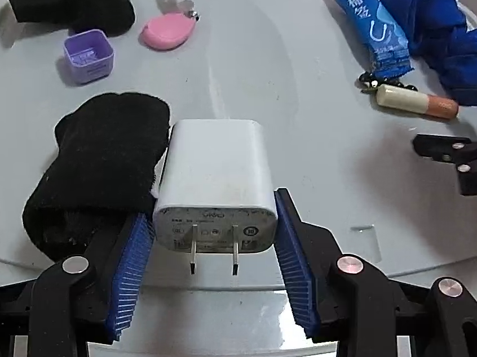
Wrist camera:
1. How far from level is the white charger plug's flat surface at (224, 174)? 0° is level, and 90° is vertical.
10 degrees
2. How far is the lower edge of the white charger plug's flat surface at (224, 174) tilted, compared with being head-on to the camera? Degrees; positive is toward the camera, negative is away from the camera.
34
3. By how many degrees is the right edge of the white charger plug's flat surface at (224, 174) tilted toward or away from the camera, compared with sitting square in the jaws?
Toward by 1 degree
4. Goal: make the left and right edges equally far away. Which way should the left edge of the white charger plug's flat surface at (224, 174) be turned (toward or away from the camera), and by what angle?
Turn it away from the camera by 1 degree
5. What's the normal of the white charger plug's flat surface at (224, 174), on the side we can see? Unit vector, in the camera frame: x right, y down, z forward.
(0.05, -0.55, -0.83)
